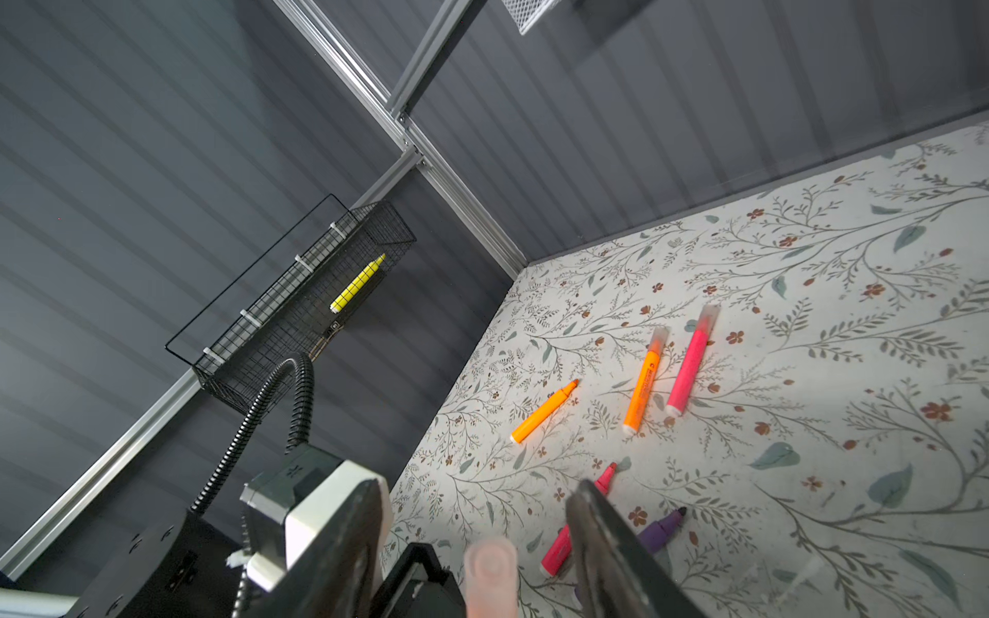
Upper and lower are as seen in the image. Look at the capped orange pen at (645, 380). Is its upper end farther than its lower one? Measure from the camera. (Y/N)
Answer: Y
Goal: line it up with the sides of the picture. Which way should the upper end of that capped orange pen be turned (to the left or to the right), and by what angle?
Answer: turn it left by 17°
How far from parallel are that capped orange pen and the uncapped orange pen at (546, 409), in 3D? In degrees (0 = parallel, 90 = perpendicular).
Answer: 34°
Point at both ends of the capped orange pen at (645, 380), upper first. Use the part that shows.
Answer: (662, 326) and (628, 434)
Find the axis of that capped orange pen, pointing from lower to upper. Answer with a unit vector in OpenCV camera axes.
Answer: x=0.48, y=-0.75, z=0.46
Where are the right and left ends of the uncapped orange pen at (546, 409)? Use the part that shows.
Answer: (579, 379) and (513, 440)
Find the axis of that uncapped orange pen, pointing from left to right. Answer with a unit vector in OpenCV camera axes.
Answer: x=0.74, y=-0.67, z=-0.05
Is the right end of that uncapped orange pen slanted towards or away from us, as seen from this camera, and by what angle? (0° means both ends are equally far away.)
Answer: towards by 7°
